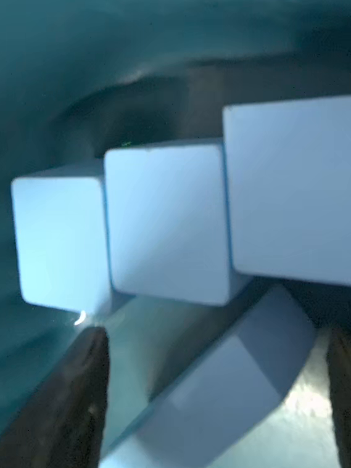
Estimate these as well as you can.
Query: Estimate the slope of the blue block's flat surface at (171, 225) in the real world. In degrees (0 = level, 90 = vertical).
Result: 2°.
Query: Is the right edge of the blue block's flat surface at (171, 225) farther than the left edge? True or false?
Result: False.
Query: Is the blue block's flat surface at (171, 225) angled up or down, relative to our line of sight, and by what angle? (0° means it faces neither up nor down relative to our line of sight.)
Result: Down by 17°.
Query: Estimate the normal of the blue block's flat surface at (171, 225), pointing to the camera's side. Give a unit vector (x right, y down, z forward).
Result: (-0.50, 0.27, -0.82)
